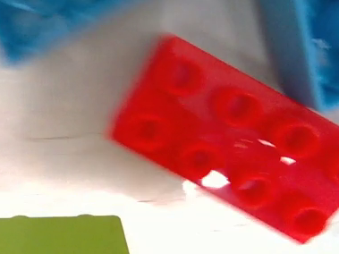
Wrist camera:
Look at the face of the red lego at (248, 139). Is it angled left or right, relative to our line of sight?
right
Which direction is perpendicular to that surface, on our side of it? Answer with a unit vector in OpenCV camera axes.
x=0.15, y=0.20, z=-0.97
